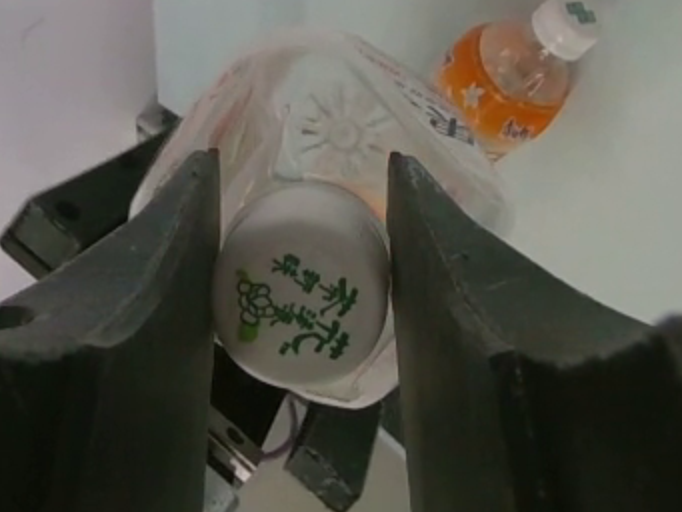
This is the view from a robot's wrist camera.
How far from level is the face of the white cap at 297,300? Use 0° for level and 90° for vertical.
57°
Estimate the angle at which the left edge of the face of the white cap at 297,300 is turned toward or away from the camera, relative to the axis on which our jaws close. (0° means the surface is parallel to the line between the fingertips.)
toward the camera by 2°
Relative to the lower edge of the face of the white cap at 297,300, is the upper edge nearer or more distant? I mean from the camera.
nearer
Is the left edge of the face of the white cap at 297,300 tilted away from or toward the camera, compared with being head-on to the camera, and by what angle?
0°
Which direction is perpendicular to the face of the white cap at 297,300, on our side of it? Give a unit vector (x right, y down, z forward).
[0.05, 0.17, -0.98]
